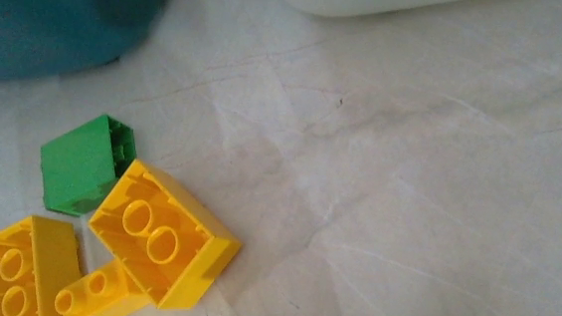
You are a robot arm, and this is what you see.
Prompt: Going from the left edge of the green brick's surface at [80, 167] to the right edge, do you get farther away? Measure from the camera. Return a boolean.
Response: false

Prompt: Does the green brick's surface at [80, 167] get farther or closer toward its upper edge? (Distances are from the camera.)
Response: farther

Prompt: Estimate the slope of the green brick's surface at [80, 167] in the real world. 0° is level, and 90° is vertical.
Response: 1°

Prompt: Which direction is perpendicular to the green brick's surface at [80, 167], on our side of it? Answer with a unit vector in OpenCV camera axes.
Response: x=-0.39, y=-0.33, z=-0.86

